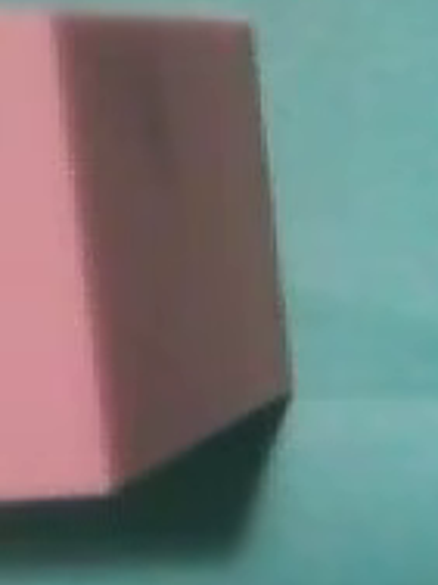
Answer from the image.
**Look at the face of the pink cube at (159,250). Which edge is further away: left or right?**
right

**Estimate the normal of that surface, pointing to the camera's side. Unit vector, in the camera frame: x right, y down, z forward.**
(0.91, -0.02, -0.42)

